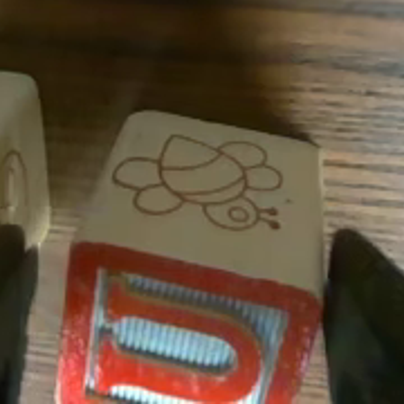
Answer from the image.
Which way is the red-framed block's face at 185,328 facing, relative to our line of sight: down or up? Down.
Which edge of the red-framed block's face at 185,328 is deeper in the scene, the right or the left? Left.
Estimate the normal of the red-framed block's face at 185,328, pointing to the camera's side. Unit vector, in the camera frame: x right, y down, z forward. (-0.15, 0.50, -0.85)
